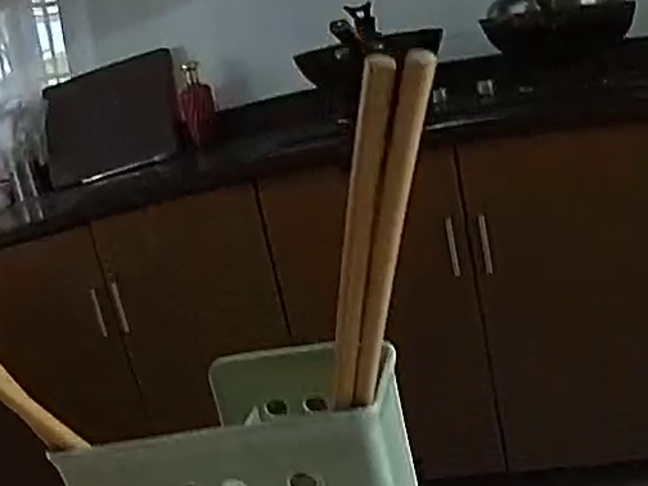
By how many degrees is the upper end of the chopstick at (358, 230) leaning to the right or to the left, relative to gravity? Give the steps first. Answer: Ends: upper (383, 54); lower (340, 408)
Axis, lower to upper (right, down, forward): (0.06, -0.82, -0.56)
Up: (-0.21, -0.96, -0.19)
Result: 16° right
